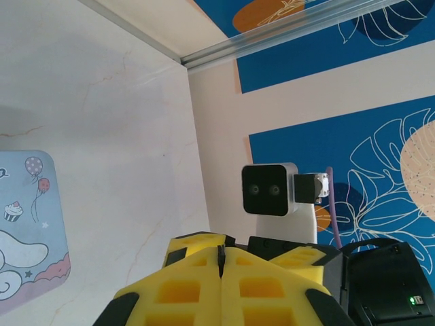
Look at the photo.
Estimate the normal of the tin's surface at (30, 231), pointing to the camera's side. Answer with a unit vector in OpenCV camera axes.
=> x=0.90, y=-0.15, z=-0.42
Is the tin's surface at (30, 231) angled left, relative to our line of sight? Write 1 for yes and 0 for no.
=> 0
